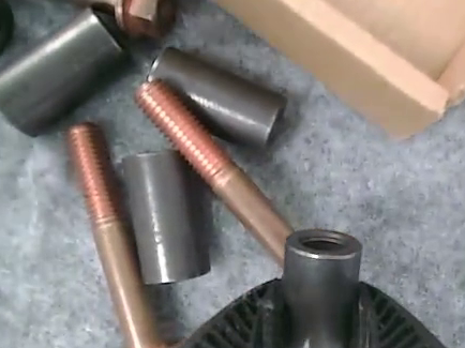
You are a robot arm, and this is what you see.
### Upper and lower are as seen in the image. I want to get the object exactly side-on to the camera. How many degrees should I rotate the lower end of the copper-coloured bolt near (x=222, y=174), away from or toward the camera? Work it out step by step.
Ends: lower (x=293, y=253); upper (x=141, y=85)
Axis, upper to lower (right, down, forward): (0.65, 0.75, -0.07)
Result: Turn it 5° away from the camera

